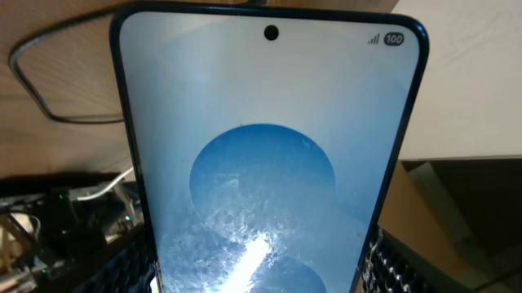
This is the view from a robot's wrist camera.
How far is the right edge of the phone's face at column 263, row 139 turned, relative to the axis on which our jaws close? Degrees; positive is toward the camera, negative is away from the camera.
0

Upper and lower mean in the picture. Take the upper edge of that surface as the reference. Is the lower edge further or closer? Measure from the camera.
Further

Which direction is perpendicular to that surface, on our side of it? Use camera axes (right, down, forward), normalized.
x=-0.01, y=0.41, z=-0.91

